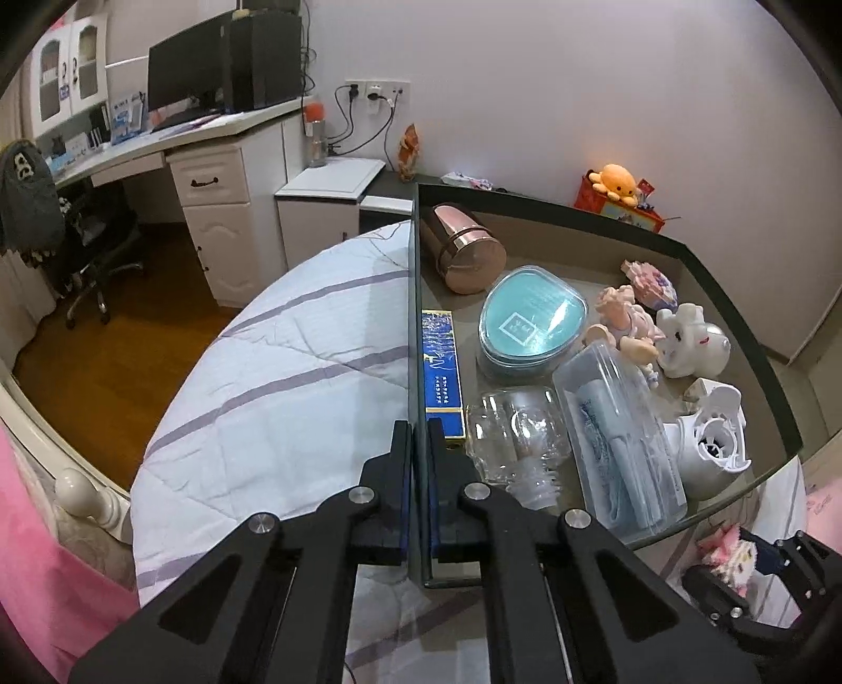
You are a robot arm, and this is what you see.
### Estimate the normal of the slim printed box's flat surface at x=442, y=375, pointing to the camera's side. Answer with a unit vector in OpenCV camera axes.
(0.10, -0.64, -0.76)

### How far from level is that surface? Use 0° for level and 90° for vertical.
2 degrees

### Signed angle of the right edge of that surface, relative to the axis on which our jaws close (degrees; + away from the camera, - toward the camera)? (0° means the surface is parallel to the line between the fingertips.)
4

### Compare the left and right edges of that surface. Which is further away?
Right

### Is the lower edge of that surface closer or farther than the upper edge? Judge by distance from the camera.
Closer

